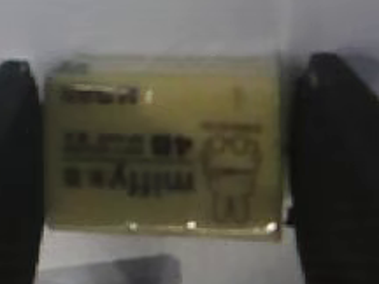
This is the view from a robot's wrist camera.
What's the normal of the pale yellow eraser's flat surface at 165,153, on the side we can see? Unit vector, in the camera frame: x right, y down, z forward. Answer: x=-0.10, y=0.28, z=-0.95
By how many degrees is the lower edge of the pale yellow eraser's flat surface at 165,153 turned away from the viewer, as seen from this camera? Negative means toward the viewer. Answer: 17
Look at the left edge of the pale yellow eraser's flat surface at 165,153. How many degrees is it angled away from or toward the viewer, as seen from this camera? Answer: Away by 8°
